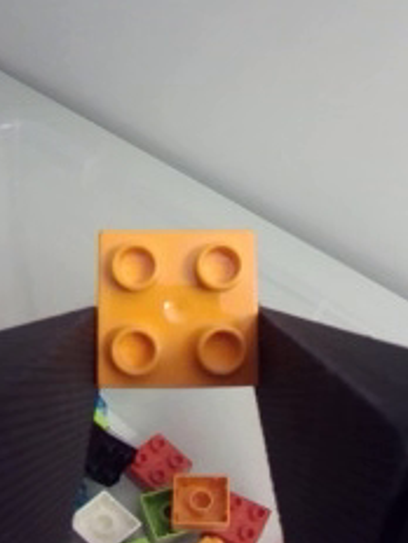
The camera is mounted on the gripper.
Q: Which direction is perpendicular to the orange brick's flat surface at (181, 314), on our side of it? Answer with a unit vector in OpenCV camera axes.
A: [0.04, -0.04, -1.00]
